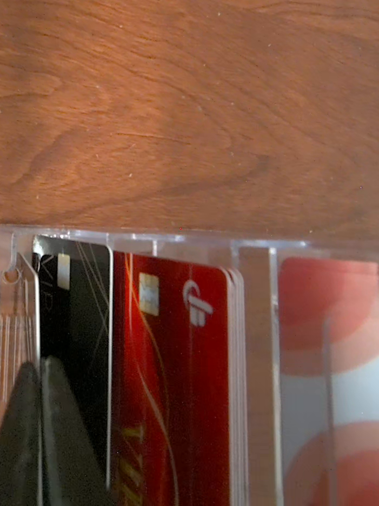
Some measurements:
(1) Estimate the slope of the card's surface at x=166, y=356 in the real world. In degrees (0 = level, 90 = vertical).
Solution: 71°
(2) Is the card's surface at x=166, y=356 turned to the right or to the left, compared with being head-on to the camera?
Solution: Left
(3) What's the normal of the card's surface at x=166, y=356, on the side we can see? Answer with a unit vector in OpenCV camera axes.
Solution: [-0.56, 0.04, -0.83]
